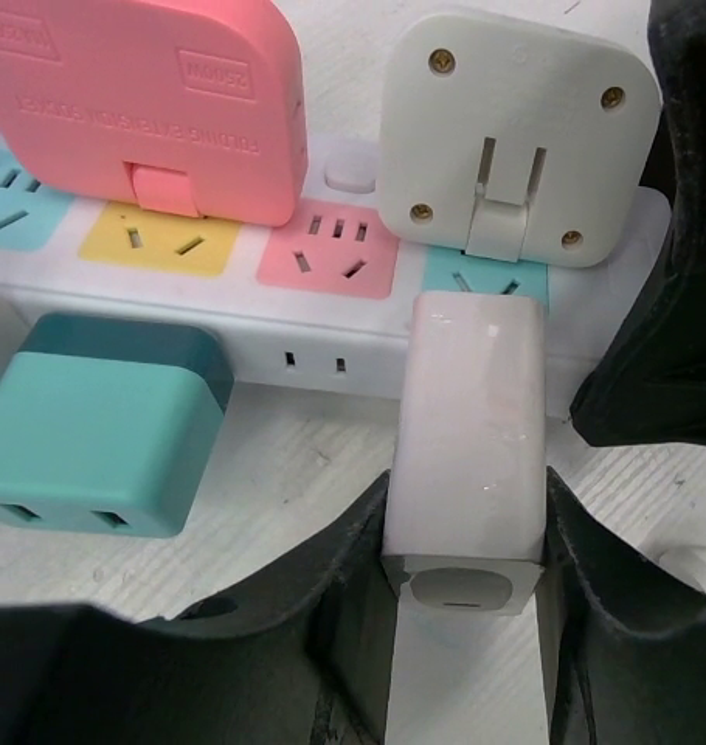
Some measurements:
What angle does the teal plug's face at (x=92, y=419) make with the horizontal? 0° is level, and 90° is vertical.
19°

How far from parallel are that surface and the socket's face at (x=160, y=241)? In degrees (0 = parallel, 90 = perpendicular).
5°

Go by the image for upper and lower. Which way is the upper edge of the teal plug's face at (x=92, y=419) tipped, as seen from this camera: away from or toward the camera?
away

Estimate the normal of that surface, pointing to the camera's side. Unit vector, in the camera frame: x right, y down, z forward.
x=-0.01, y=-0.50, z=-0.87

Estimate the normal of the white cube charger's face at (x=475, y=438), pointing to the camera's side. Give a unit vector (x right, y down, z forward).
x=-0.16, y=-0.46, z=-0.87

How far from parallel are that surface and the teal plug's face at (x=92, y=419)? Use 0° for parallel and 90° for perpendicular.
9°

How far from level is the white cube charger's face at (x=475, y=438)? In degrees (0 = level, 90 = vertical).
17°

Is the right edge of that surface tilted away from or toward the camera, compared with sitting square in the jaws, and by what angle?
2° away

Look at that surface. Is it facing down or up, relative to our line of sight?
up

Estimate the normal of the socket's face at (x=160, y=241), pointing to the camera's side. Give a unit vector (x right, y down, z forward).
x=-0.01, y=-0.42, z=-0.91

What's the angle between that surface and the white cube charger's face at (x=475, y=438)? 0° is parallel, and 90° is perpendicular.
9°

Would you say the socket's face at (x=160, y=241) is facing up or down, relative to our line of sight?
up

